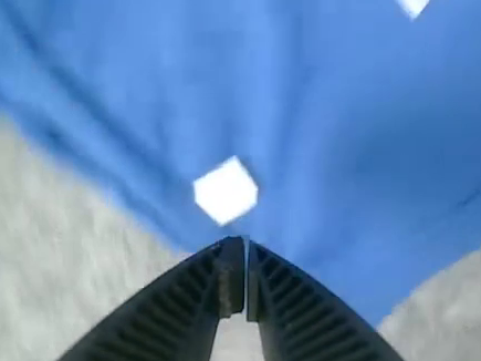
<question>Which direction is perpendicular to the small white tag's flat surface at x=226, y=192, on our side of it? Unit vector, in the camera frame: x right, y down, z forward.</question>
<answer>(-0.07, 0.36, -0.93)</answer>
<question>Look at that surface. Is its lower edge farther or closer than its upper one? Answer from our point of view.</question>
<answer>Farther.</answer>
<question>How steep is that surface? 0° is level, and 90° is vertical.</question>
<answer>1 degree.</answer>
